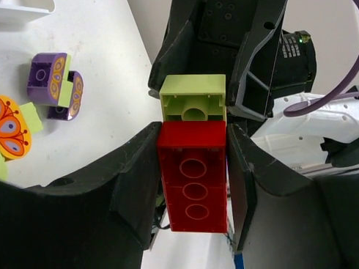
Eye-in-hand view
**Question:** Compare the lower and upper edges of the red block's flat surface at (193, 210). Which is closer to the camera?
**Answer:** Upper

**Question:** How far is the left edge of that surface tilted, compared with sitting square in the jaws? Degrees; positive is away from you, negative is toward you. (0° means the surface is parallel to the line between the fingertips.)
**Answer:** 3

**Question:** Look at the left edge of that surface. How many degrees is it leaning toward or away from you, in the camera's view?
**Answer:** 8 degrees away

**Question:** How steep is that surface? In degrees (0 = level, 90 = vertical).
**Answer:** 90 degrees

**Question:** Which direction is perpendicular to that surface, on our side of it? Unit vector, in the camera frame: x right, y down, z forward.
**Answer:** x=-0.13, y=0.57, z=-0.81

